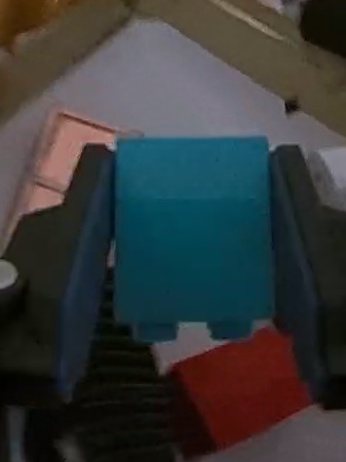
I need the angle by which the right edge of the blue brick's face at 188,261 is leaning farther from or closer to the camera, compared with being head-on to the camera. 3 degrees closer
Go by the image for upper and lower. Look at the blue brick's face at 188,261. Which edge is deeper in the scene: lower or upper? Lower
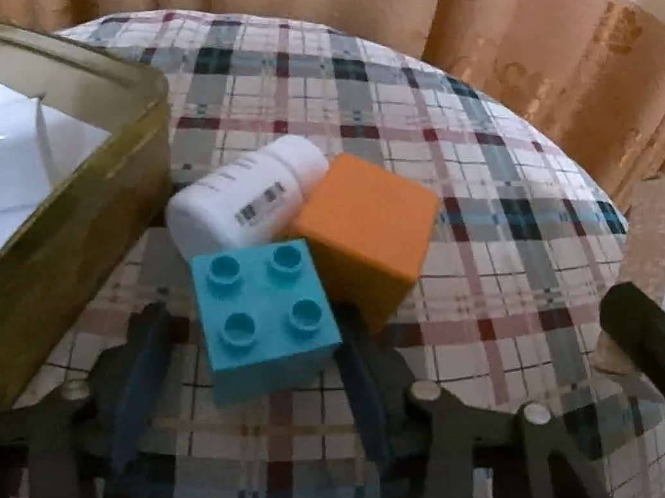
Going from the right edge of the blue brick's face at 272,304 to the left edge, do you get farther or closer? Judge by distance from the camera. Closer
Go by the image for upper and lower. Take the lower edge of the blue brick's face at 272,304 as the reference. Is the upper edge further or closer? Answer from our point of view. Further
